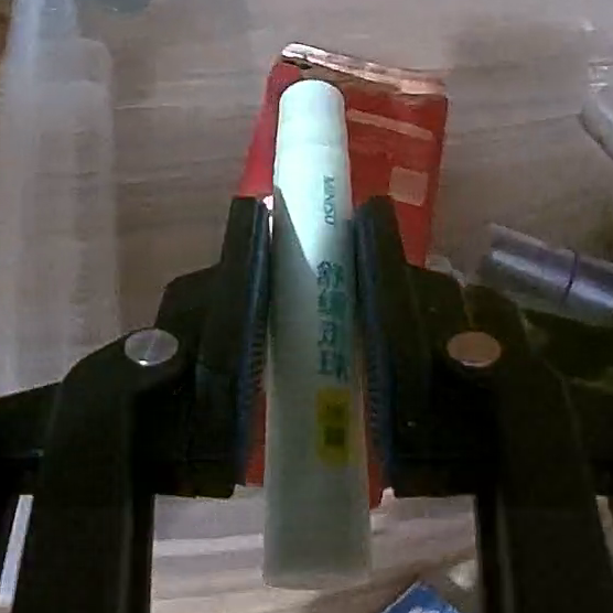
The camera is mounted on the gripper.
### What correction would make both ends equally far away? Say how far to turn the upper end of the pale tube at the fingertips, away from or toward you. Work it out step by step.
Ends: upper x=309, y=79; lower x=321, y=587
Axis, lower to upper (right, down, forward): [-0.01, -0.95, 0.32]
Result: turn it toward me by 19 deg

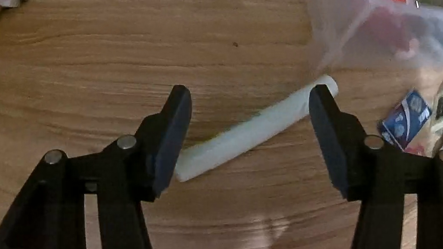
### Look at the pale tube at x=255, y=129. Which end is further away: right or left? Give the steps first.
Ends: left x=175, y=174; right x=332, y=77
Axis, right to left (right, down, forward): [-0.85, 0.48, -0.21]
Result: the right end

